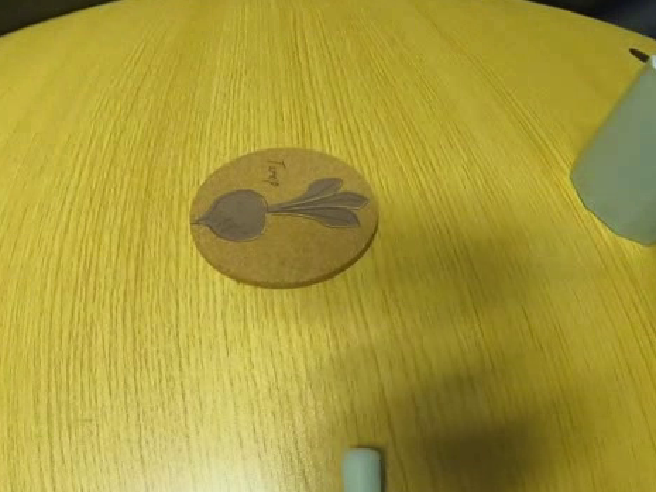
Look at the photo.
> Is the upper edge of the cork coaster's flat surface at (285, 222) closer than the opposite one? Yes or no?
No.
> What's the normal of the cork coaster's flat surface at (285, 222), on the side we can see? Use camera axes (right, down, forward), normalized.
[0.05, -0.56, -0.82]
